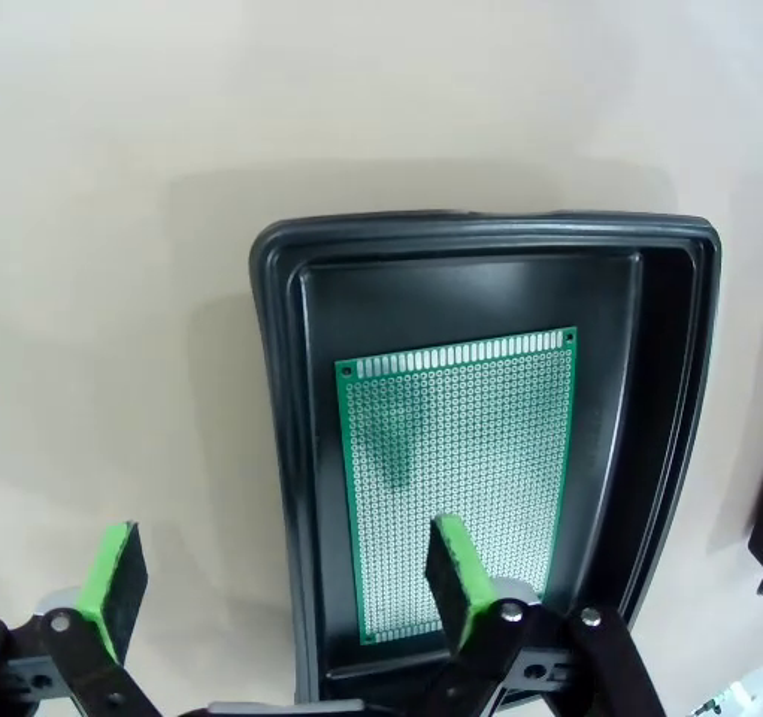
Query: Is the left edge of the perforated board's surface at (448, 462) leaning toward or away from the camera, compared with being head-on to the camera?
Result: toward the camera
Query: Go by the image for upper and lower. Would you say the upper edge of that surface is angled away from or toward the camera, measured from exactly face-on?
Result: toward the camera
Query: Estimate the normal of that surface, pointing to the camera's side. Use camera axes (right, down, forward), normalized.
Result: x=0.23, y=0.32, z=-0.92
